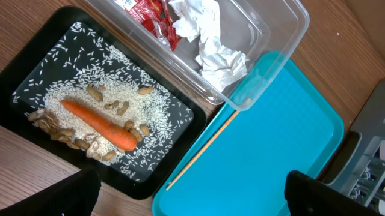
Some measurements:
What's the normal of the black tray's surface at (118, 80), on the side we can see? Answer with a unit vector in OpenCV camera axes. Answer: x=0.30, y=0.11, z=-0.95
